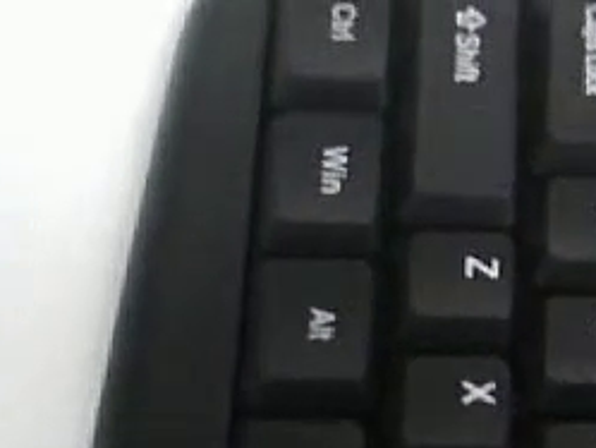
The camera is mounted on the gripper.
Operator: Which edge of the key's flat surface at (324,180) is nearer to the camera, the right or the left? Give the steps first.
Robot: Normal (right, down, forward): [-0.25, -0.55, -0.80]
Result: Right.
